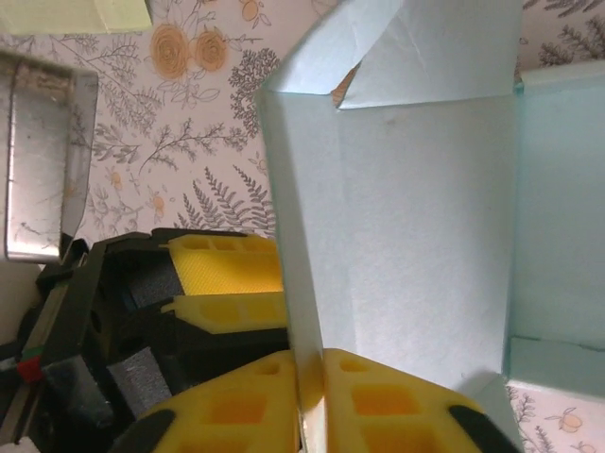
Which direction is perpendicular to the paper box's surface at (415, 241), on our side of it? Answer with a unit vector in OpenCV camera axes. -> x=0.65, y=0.09, z=-0.75
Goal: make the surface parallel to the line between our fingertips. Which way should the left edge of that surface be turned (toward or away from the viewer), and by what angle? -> Turn it away from the viewer by 41 degrees
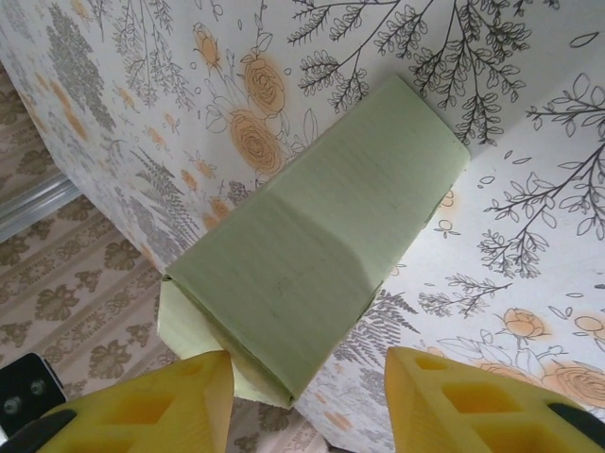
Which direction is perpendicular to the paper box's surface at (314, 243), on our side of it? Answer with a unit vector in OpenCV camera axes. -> x=0.33, y=-0.31, z=-0.89
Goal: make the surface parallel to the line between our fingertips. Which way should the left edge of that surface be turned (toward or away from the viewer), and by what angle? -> Turn it away from the viewer by 20 degrees
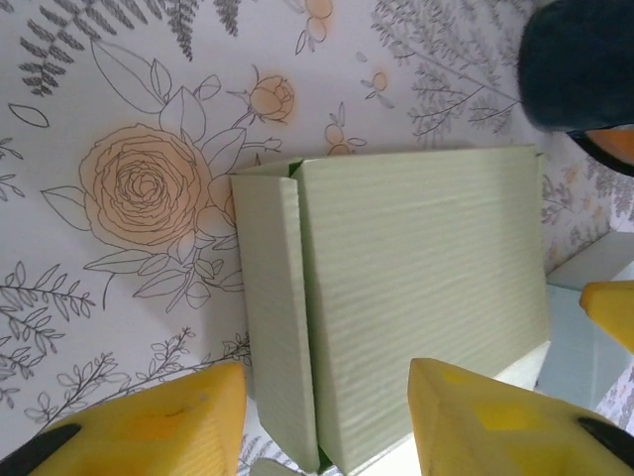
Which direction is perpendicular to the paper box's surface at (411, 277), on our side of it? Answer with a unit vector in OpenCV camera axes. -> x=0.57, y=0.01, z=-0.82
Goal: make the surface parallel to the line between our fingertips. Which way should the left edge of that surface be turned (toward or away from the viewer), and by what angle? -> Turn it away from the viewer by 36 degrees
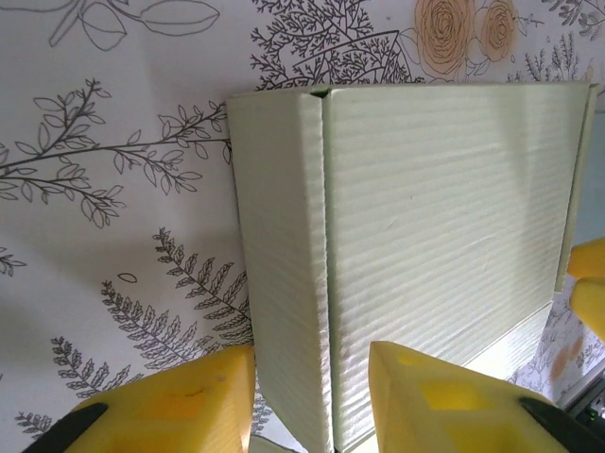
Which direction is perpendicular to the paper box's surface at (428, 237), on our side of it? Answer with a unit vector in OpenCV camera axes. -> x=0.57, y=0.22, z=-0.79
